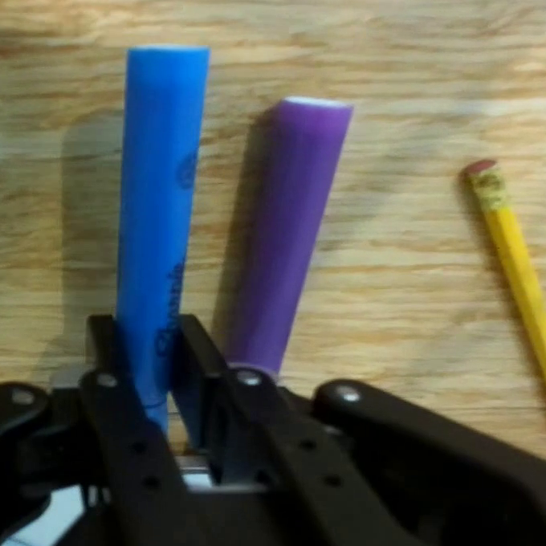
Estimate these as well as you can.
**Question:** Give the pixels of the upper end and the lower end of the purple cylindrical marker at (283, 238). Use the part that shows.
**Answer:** (316, 98) and (252, 368)

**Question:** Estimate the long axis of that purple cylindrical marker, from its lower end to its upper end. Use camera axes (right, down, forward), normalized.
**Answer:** (0.19, -0.92, -0.35)

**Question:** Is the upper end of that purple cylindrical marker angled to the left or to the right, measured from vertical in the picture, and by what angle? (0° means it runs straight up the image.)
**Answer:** 13° right.

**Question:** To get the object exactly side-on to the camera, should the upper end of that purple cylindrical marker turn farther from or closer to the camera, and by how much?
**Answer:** Turn it 18° farther from the camera.

